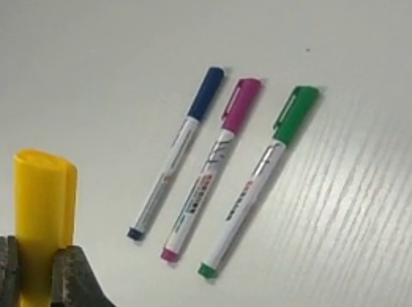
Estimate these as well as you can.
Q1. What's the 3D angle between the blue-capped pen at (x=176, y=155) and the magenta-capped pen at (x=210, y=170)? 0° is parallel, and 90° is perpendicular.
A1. 2 degrees

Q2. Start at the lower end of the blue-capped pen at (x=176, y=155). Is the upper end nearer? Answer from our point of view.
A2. No

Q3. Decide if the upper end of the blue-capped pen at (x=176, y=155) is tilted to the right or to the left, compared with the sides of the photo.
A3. Right

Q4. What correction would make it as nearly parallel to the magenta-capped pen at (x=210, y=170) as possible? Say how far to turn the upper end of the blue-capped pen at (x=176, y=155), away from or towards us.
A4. Turn it 2 degrees away from us

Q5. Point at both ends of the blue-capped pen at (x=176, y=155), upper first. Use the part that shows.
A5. (x=219, y=67) and (x=135, y=240)

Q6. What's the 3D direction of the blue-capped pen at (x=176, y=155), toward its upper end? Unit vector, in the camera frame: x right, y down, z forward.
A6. x=0.42, y=-0.89, z=0.17

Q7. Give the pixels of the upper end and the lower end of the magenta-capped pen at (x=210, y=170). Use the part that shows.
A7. (x=254, y=77) and (x=167, y=261)

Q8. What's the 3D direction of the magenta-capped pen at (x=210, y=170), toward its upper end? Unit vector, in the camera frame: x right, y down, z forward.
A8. x=0.41, y=-0.89, z=0.20

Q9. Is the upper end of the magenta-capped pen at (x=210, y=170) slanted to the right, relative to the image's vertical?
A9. Yes

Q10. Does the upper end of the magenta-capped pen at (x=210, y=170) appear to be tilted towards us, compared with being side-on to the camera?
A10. No

